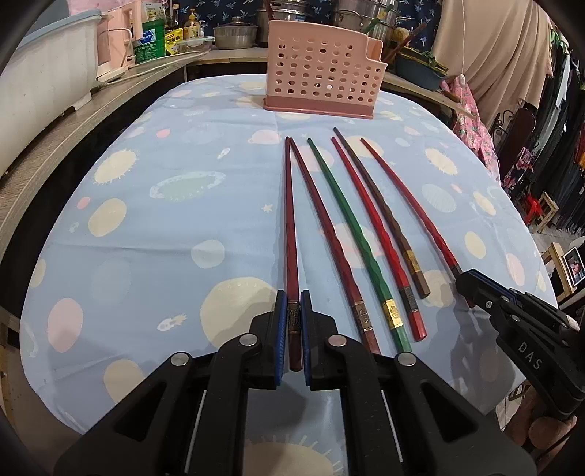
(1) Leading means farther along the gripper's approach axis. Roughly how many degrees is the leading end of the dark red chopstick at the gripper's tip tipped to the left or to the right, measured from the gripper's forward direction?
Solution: Left by 2°
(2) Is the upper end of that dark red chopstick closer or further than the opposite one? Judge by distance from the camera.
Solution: Further
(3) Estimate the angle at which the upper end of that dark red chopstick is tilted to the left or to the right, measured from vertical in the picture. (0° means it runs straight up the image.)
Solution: Left by 2°
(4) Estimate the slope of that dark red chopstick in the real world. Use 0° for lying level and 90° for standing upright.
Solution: 3°
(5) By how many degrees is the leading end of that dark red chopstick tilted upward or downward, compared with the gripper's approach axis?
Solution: Up by 36°
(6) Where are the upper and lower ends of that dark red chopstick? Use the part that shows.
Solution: (287, 137) and (295, 371)
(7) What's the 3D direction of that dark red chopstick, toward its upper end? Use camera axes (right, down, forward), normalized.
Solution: x=-0.03, y=-0.78, z=0.63
